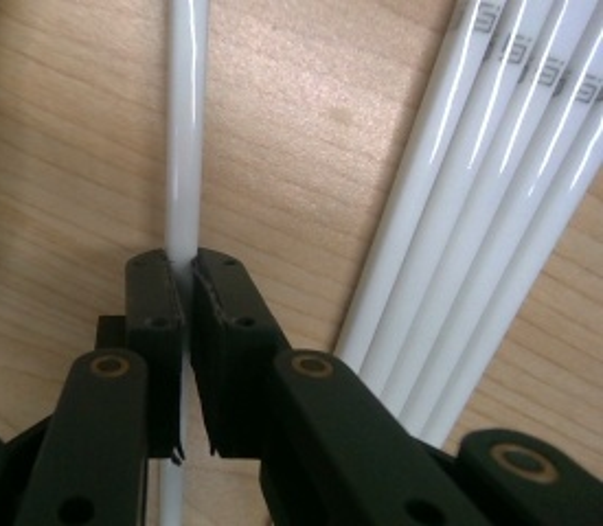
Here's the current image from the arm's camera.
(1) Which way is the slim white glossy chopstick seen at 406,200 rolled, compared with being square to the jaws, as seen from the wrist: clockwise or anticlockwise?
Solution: clockwise
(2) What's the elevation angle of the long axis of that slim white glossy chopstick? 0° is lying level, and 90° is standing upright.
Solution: 1°
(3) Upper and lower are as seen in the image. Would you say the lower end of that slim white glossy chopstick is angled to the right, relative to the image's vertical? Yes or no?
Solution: no
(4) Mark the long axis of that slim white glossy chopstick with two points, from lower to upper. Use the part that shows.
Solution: 344,365 and 481,0
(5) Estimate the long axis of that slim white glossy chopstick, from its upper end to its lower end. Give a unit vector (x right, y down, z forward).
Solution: (-0.29, 0.94, 0.17)
